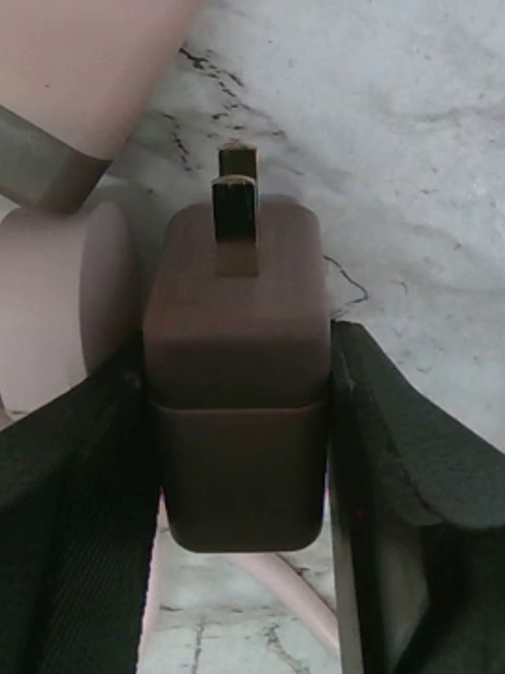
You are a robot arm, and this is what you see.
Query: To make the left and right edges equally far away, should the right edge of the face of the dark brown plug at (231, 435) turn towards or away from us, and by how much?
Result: turn it away from us by 3°
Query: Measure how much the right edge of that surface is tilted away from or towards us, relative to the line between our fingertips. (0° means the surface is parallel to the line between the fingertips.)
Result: 0°
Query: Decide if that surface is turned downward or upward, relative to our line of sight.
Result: downward
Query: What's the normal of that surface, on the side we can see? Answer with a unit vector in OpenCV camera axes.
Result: (-0.02, 0.58, -0.82)
